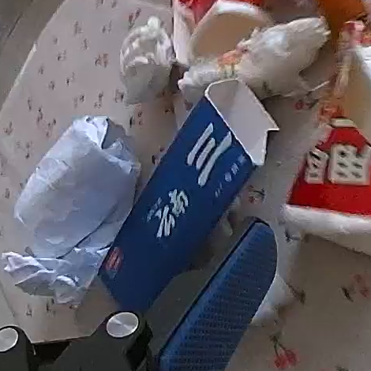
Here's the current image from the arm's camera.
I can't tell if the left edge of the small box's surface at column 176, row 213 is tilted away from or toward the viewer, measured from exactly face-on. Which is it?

away

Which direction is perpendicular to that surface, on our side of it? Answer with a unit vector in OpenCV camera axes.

(-0.66, -0.10, -0.75)

